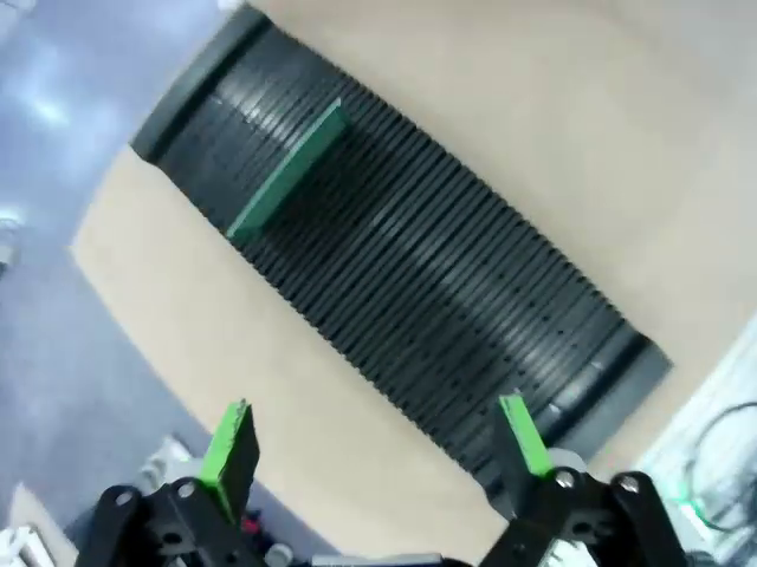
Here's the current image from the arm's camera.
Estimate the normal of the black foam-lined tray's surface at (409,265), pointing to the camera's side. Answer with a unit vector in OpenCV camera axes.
x=-0.20, y=0.01, z=-0.98
